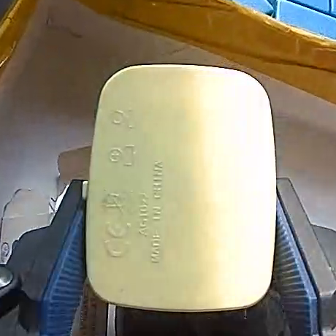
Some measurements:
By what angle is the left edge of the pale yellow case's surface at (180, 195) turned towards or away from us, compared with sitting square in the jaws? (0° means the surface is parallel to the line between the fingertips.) 0 deg.
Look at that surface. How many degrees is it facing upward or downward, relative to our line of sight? Up by 9 deg.
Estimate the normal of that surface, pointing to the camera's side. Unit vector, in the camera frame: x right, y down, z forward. x=-0.01, y=-0.21, z=-0.98
